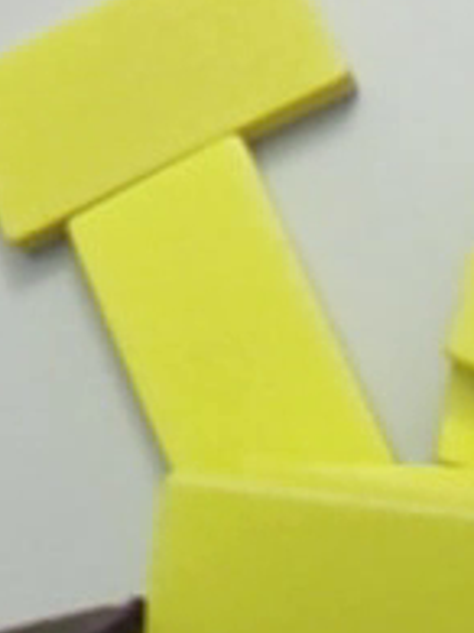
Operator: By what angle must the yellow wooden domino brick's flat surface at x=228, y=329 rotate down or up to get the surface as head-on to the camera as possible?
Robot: Turn it 10° down
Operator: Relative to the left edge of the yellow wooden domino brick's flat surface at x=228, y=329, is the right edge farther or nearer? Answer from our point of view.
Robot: Nearer
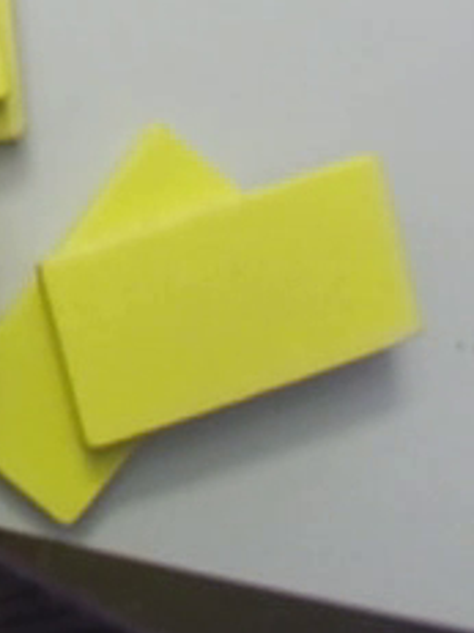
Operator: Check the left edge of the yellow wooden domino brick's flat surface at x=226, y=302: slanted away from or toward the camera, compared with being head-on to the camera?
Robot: Toward the camera
